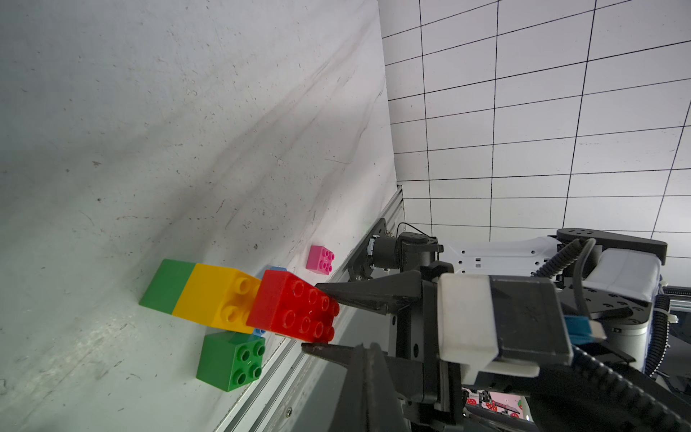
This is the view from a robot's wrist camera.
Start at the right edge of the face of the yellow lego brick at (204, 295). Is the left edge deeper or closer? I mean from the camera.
Deeper.
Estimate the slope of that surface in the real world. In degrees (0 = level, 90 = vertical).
90°.
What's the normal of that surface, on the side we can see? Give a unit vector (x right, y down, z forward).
(-0.40, -0.51, -0.76)
